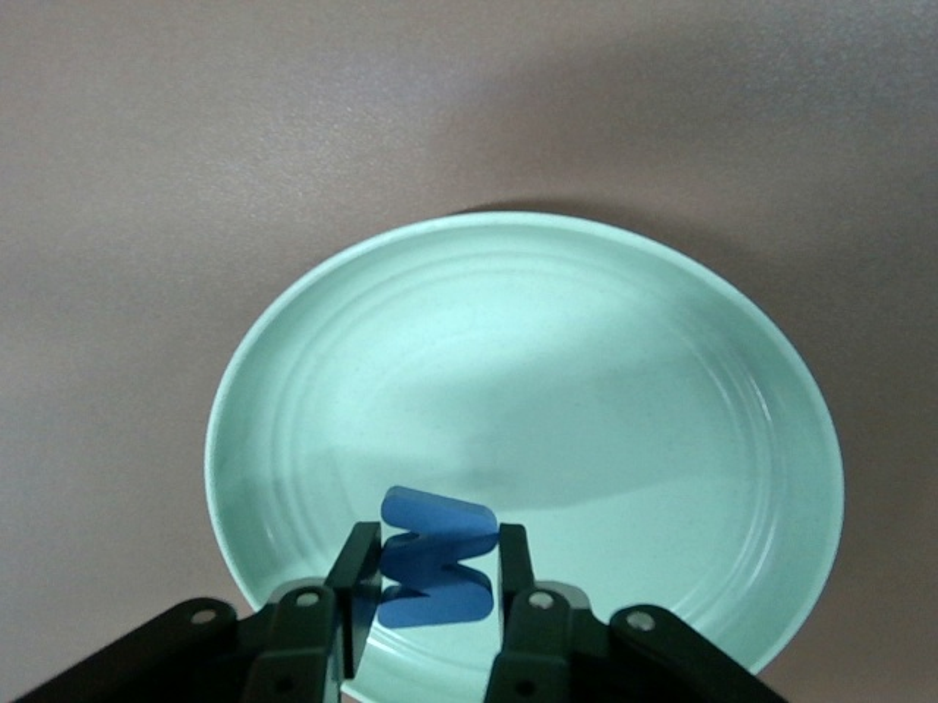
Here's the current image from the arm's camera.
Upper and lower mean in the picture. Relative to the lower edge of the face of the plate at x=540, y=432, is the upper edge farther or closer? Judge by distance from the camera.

closer

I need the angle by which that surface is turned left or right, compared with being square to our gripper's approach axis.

7° left

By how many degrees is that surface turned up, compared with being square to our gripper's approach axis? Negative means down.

-16

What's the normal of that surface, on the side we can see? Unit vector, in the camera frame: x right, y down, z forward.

[-0.13, 0.35, -0.93]

